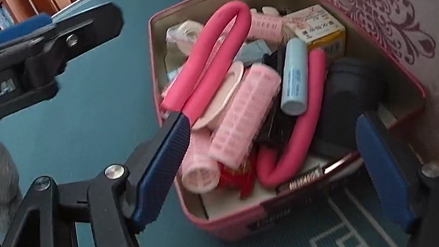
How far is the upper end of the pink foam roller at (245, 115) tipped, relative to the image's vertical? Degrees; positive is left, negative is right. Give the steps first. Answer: Ends: upper (266, 65); lower (224, 165)
Result: -23
